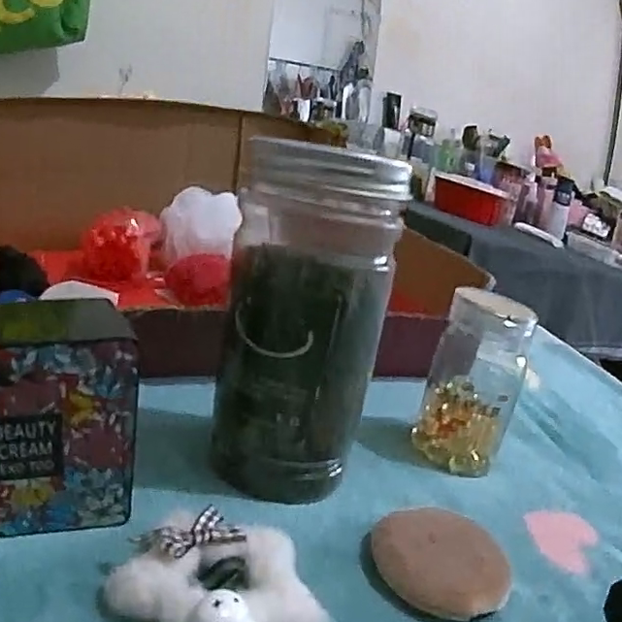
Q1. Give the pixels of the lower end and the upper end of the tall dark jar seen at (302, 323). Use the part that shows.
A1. (270, 502) and (324, 144)

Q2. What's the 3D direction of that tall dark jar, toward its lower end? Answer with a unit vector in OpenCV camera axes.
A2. x=-0.16, y=0.95, z=0.26

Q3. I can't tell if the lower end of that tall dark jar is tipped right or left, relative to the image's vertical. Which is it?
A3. left

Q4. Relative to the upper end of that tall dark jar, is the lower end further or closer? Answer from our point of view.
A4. further

